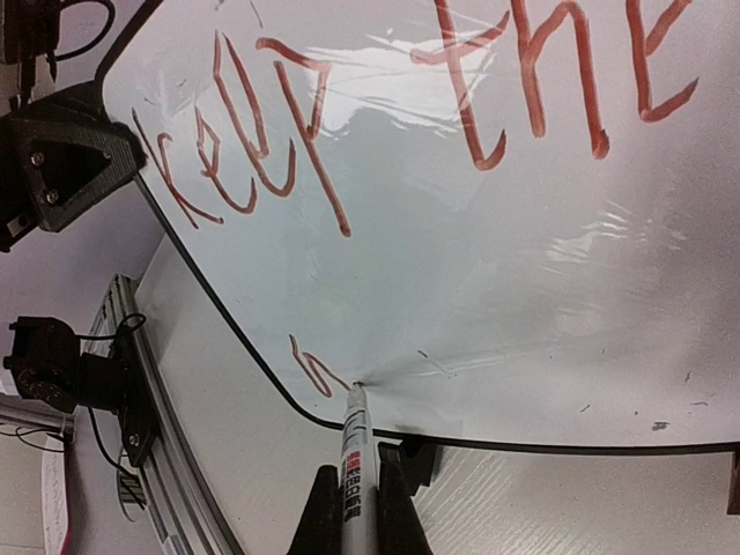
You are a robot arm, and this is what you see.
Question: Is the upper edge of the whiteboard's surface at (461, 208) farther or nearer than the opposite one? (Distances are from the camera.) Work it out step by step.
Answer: Normal (right, down, forward): [-0.42, 0.59, -0.69]
Result: Nearer.

